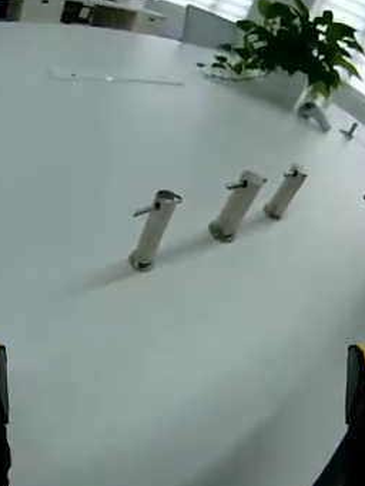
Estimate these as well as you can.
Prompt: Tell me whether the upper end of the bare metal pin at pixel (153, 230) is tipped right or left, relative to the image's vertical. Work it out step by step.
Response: Ends: upper (168, 190); lower (138, 271)
Result: Right

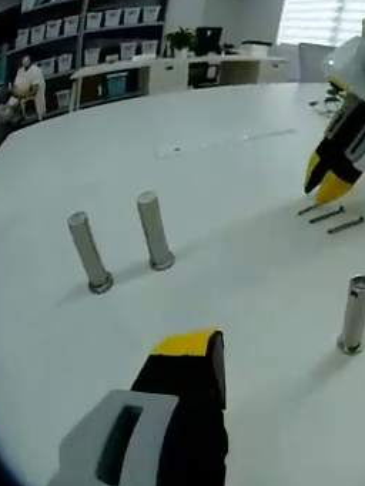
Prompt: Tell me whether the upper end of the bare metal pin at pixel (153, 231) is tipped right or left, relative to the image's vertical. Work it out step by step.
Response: Ends: upper (145, 191); lower (164, 270)
Result: Left

